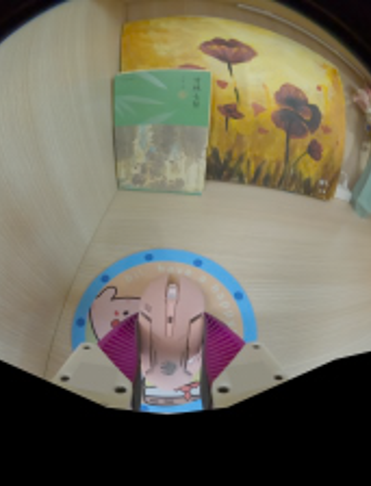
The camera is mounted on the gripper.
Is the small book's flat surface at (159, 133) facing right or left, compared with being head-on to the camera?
left

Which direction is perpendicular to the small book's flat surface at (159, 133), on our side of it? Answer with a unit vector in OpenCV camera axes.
(-0.10, 0.60, -0.79)

